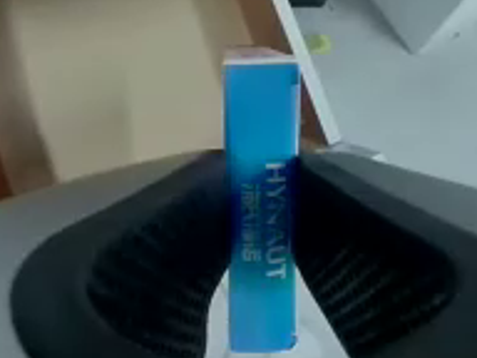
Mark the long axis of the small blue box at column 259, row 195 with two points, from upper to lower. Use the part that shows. column 257, row 53 and column 263, row 352
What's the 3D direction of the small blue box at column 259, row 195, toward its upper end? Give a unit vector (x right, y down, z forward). (-0.03, -0.90, -0.43)
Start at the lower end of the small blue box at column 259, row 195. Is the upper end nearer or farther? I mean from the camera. Nearer.
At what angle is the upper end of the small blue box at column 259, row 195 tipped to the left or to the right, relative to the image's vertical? To the left by 1°.
